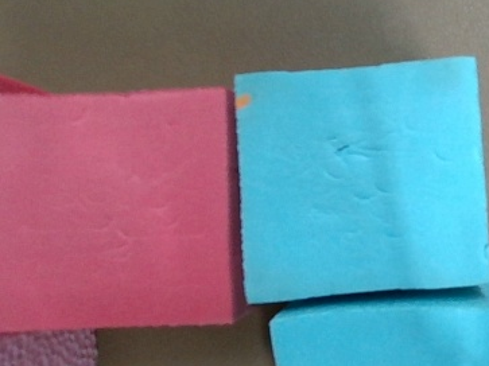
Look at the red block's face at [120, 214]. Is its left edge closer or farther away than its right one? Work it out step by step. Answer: Normal (right, down, forward): [-0.30, -0.04, -0.95]
Result: Farther away.
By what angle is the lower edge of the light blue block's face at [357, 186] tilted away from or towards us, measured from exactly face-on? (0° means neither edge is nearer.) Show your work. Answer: Normal (right, down, forward): [-0.32, -0.06, -0.95]
Result: Towards by 3 degrees.
